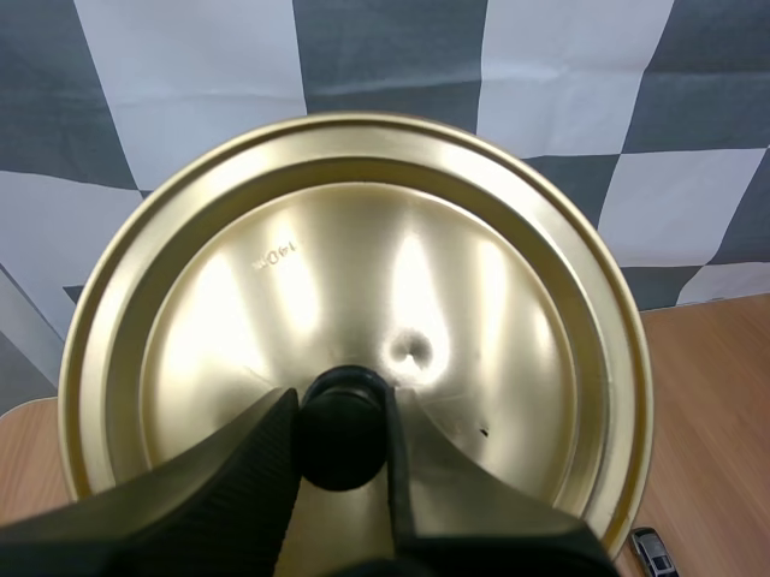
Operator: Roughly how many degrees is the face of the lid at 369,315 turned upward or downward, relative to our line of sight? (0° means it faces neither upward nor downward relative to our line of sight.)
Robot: 1° upward
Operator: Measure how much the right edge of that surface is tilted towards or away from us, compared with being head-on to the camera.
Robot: 3° towards us
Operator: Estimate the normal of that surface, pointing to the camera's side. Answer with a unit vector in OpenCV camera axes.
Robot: [-0.02, -0.07, -1.00]
